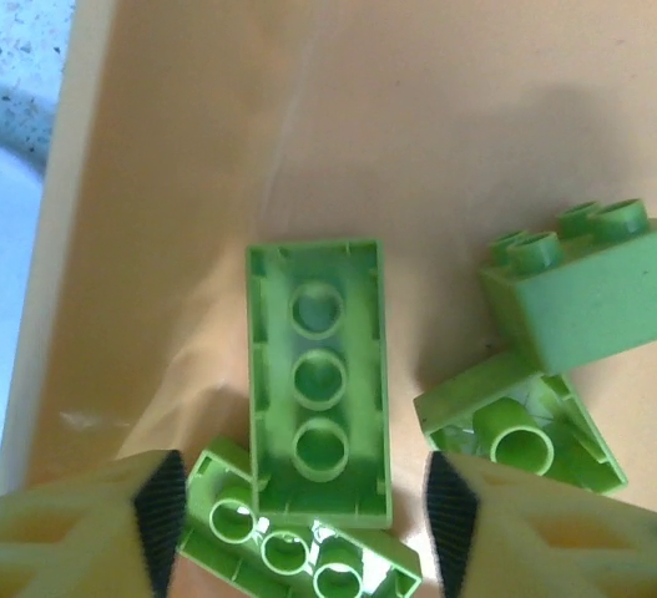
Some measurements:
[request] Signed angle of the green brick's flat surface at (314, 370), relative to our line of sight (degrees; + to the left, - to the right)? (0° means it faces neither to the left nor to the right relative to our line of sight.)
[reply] 6
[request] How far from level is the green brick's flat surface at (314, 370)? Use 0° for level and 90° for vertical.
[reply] 7 degrees
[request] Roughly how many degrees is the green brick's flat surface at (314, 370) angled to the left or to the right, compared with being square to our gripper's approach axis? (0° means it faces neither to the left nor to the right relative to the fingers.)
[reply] To the left by 7 degrees
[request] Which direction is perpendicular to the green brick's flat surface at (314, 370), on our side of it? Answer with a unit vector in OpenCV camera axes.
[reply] [-0.07, 0.04, -1.00]
